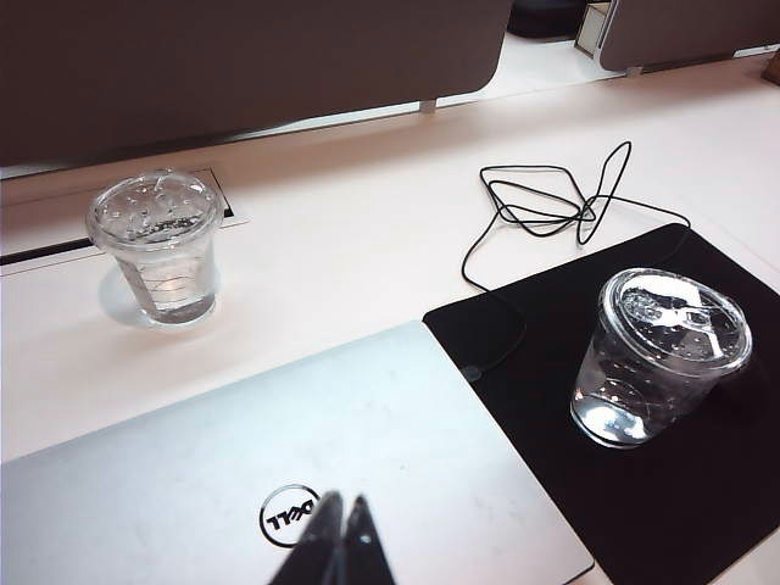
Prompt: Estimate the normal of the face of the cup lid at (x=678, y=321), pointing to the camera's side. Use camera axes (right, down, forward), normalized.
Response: [0.06, -0.60, -0.80]

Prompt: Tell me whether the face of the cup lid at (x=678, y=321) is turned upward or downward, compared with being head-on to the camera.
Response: Up.

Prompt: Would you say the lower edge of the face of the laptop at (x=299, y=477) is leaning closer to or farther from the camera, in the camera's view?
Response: Closer.

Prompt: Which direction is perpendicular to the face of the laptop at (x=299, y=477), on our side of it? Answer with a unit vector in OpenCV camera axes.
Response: [0.08, -0.69, -0.72]

